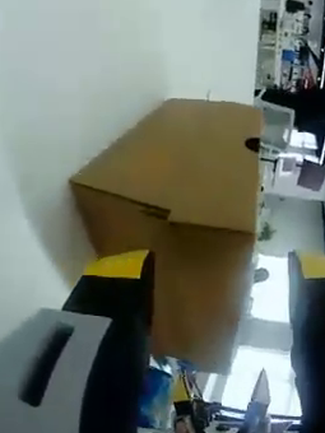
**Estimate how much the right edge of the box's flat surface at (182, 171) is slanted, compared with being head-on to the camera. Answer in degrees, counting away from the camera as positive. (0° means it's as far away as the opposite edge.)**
-8

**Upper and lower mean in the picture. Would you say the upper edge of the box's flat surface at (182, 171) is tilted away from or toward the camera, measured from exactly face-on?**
away from the camera

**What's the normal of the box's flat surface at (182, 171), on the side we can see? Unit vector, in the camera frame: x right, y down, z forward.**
[-0.13, -0.72, -0.68]

